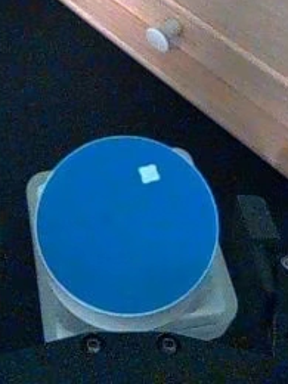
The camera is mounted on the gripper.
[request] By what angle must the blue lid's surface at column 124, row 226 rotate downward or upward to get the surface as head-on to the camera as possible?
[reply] turn it down by 17°
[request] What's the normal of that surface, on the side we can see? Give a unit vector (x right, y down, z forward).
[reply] x=0.01, y=-0.34, z=-0.94
